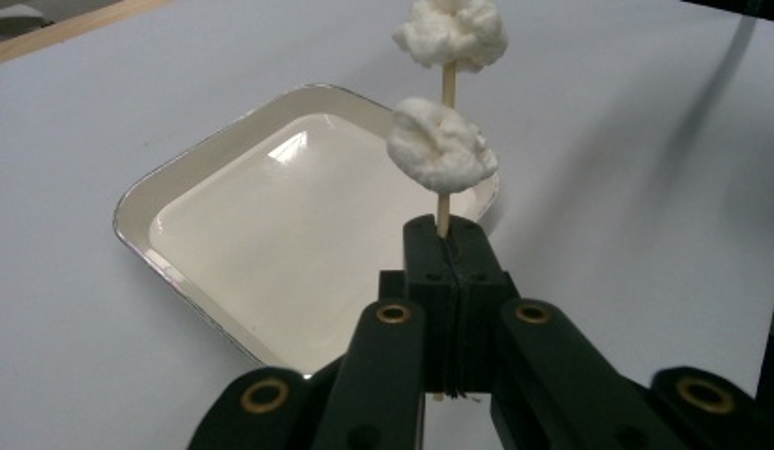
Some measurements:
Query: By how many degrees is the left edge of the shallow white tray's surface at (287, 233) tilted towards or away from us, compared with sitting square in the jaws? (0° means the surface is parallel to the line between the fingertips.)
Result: 0 degrees.
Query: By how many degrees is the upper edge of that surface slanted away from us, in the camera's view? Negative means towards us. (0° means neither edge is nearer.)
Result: 39
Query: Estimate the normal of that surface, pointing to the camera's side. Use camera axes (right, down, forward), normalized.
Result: x=-0.01, y=-0.63, z=-0.78
